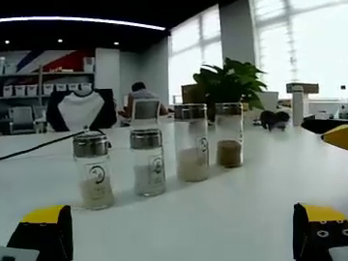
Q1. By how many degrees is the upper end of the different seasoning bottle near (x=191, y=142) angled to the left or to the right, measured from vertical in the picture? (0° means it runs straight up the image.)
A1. 3 degrees left.

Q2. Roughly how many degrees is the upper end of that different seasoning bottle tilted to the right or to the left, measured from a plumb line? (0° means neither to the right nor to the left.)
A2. 2 degrees left.

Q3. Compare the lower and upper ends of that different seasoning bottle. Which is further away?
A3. Lower.

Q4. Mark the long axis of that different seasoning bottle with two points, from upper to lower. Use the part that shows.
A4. (x=189, y=103) and (x=193, y=180)

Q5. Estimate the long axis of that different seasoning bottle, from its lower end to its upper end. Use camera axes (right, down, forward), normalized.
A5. [-0.07, -0.99, -0.10]

